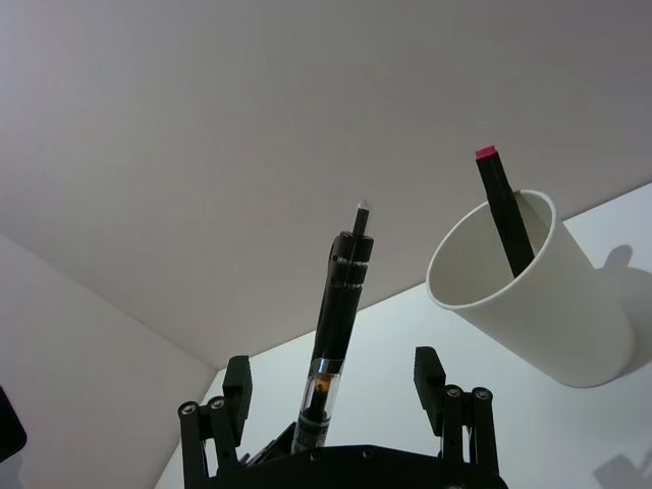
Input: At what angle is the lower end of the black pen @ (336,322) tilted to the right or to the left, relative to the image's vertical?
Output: 13° to the left
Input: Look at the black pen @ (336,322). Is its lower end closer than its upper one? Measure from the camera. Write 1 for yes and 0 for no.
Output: 0
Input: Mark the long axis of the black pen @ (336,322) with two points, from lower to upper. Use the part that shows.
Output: (306,456) and (364,200)
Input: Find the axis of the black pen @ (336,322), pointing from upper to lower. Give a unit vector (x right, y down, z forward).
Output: x=-0.21, y=0.97, z=0.11
